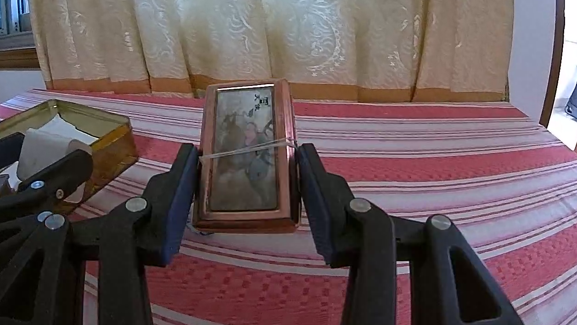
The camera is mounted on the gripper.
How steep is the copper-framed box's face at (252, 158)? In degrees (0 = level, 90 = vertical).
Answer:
34 degrees
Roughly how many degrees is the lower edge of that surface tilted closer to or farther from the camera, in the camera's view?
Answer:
24 degrees closer
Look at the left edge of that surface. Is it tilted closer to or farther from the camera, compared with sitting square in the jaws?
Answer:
Farther
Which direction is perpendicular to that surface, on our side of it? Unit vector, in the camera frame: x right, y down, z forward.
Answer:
(-0.03, -0.39, -0.92)
